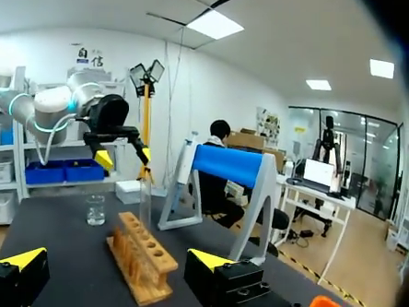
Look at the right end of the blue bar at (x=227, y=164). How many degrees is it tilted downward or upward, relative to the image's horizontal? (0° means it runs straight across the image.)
down by 12°

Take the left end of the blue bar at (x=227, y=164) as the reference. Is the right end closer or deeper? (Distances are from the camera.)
closer

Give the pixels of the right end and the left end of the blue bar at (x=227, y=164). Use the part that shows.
(x=259, y=171) and (x=193, y=157)

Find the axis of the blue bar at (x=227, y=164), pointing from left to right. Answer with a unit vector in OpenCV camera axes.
[0.66, 0.09, -0.74]

